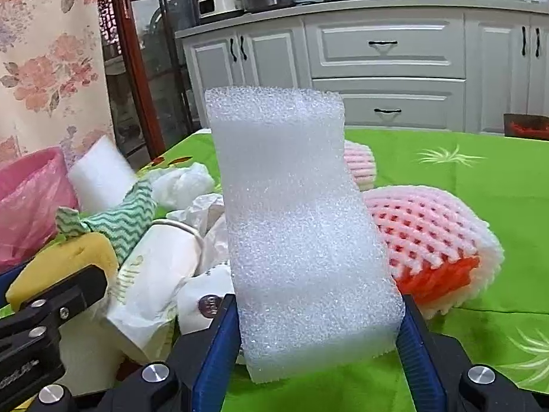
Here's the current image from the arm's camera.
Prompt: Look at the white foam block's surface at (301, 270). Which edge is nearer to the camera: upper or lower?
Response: Lower

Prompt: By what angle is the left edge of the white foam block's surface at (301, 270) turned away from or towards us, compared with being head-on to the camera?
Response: Away by 7 degrees

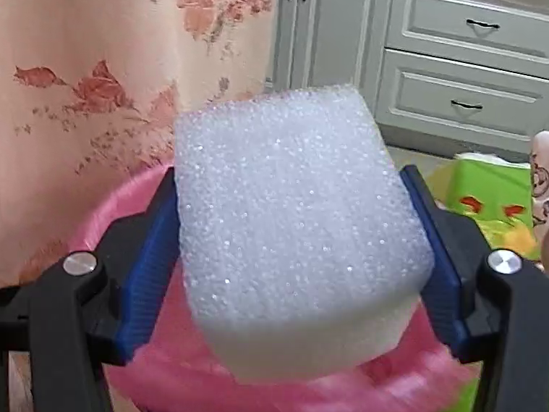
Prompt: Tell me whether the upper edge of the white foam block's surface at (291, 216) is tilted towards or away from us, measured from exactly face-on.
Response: Away

